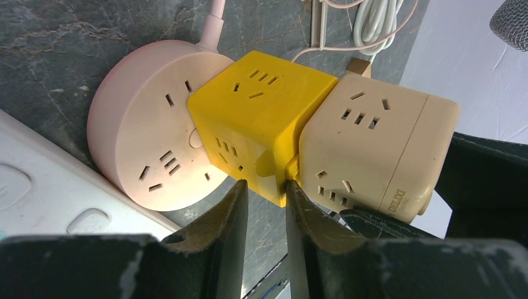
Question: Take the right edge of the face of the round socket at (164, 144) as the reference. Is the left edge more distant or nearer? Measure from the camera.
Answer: nearer

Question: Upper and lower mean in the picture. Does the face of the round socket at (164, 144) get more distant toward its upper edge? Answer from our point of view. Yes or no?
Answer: no

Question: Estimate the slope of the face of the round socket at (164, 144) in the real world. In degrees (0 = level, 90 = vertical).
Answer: 2°

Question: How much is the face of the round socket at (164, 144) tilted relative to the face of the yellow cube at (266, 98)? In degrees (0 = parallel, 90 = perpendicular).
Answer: 87°

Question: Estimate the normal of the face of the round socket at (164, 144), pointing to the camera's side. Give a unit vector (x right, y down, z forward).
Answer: [0.78, 0.39, -0.50]

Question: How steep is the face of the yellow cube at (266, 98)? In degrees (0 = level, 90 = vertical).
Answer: 86°

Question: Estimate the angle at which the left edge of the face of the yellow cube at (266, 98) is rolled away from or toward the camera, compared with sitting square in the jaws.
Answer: away from the camera by 7°

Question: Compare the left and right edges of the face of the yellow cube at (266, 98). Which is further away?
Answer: the left edge

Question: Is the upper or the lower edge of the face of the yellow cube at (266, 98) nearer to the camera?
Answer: the lower edge

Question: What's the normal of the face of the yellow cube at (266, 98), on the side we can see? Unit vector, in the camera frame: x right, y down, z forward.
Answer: [-0.13, -0.60, -0.79]

